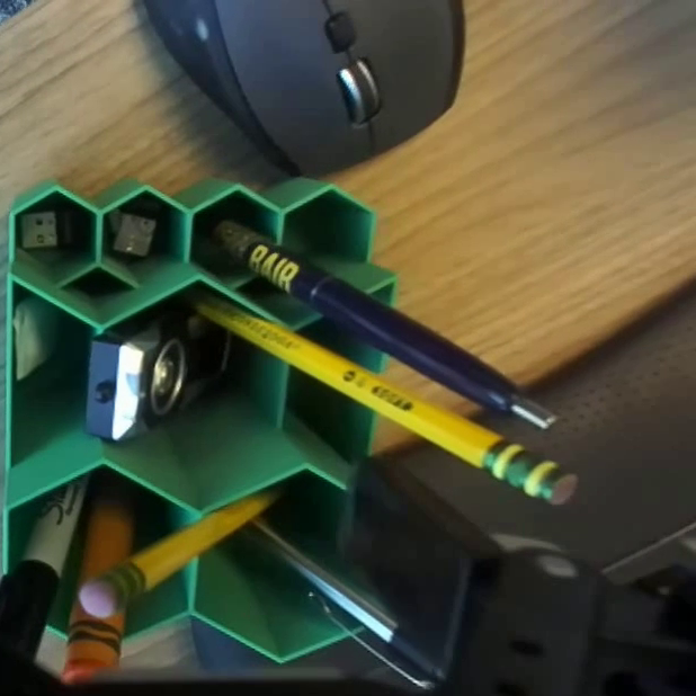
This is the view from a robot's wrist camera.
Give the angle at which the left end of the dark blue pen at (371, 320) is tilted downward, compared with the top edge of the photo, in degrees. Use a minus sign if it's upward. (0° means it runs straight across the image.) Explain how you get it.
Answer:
Ends: left (215, 229); right (551, 425)
Result: -30
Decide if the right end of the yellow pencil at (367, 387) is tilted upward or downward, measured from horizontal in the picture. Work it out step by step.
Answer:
Ends: right (572, 494); left (194, 296)
Result: Down.
